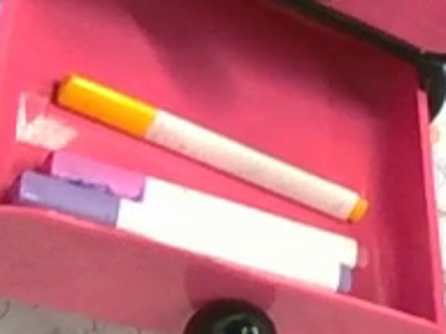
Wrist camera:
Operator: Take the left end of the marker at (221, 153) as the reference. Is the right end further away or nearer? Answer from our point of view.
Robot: further away
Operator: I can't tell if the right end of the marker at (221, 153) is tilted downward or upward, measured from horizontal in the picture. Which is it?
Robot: downward
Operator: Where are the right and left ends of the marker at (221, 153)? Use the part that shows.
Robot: (365, 212) and (59, 86)
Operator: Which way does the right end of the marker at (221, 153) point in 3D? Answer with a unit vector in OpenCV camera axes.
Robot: (0.87, 0.36, 0.32)
